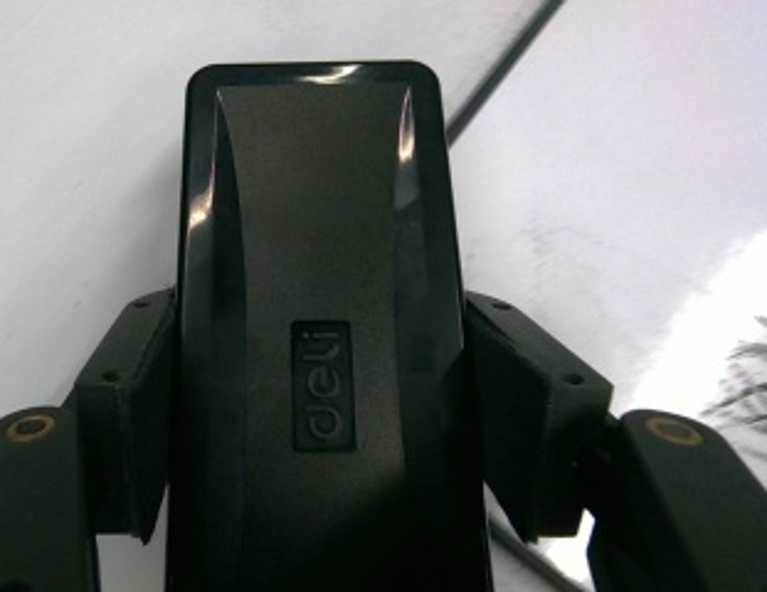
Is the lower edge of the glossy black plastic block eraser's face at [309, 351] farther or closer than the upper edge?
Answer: Closer.
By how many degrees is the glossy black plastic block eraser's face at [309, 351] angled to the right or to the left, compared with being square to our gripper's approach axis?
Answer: To the left by 1 degree.
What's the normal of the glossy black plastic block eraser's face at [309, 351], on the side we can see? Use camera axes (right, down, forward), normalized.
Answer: [0.19, -0.29, -0.94]
